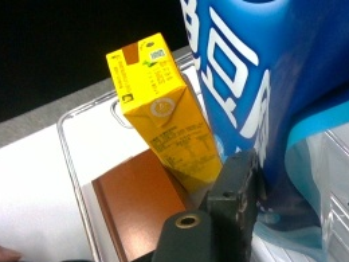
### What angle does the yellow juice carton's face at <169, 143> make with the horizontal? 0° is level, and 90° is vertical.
90 deg.

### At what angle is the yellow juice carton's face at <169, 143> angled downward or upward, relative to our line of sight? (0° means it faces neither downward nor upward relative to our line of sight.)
Down by 45 deg.

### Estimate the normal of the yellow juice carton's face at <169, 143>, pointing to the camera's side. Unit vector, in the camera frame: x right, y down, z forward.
(0.27, 0.65, -0.71)

